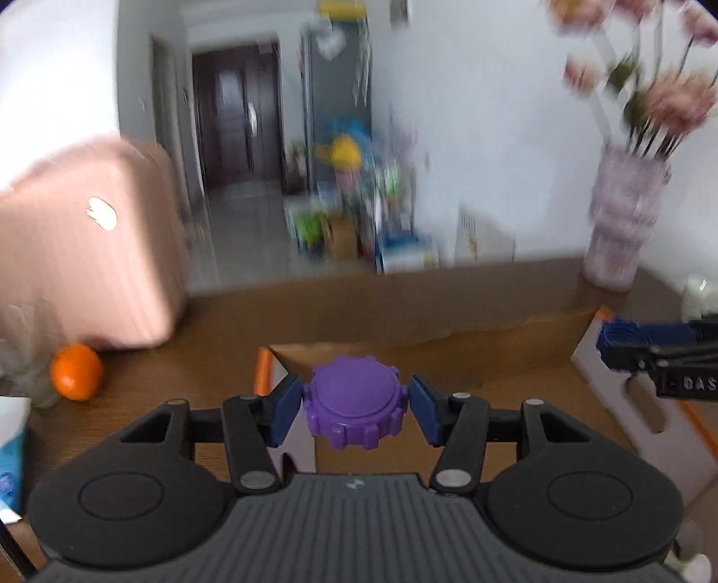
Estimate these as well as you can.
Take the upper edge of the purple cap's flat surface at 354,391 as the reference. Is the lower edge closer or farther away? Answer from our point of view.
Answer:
closer
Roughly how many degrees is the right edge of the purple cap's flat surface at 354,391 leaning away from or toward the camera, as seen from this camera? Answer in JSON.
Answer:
{"direction": "toward", "degrees": 1}
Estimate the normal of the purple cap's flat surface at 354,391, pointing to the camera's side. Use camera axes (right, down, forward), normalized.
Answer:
(0.00, -0.79, -0.61)
